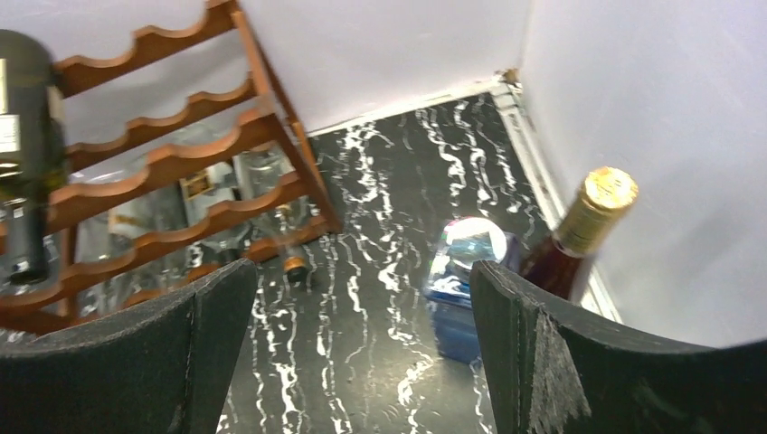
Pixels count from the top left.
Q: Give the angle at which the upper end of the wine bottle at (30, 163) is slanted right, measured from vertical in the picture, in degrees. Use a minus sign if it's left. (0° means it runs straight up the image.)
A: 4
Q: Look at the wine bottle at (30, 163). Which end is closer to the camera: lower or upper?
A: lower
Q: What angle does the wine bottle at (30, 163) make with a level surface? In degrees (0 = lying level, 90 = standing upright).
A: 7°
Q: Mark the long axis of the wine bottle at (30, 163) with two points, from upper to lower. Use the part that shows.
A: (39, 38) and (21, 284)
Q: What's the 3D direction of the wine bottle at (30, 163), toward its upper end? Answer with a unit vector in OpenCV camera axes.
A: x=-0.25, y=-0.90, z=0.35
